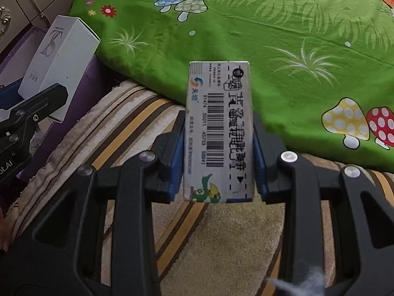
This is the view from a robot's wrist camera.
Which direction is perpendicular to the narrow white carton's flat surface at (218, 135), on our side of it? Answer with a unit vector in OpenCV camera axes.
[-0.14, -0.16, -0.98]
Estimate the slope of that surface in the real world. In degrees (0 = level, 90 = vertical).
7 deg
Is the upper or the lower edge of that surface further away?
the upper edge
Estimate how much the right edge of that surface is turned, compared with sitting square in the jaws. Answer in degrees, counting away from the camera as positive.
-3
